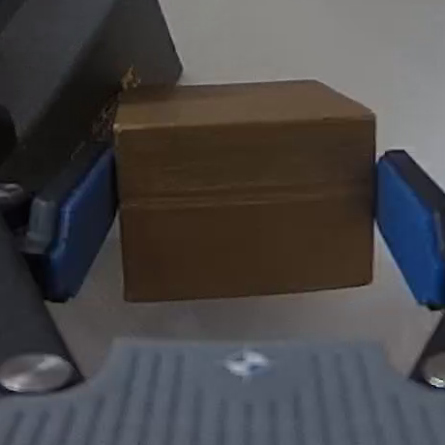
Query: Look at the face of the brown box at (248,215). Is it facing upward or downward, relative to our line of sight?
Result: down
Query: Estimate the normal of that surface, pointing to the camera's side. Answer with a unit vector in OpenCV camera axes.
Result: x=-0.02, y=0.35, z=-0.94
